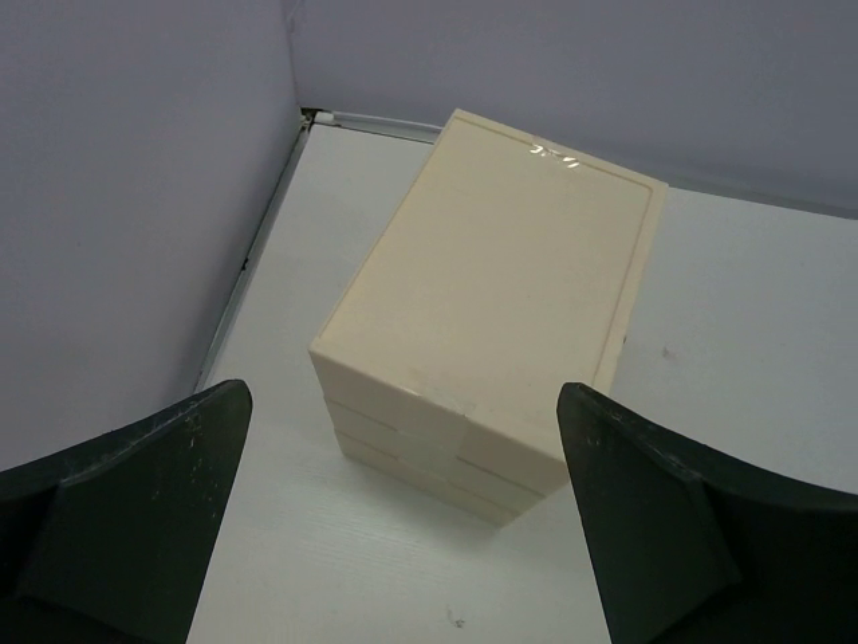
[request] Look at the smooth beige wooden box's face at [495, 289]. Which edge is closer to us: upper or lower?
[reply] The lower edge
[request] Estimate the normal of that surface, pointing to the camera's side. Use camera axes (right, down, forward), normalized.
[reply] (0.04, -0.45, -0.89)
